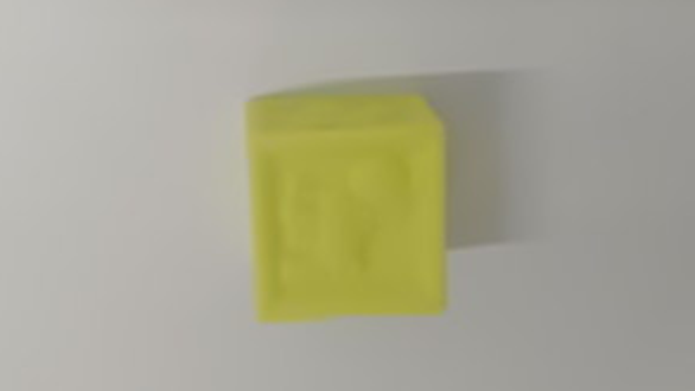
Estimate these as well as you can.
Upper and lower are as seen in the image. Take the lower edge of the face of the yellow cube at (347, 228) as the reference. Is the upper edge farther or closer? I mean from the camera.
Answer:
Closer
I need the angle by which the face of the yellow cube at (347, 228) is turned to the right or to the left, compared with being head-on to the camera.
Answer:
2 deg to the right
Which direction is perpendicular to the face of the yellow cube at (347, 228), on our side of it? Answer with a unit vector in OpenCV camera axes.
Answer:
(0.04, 0.19, -0.98)
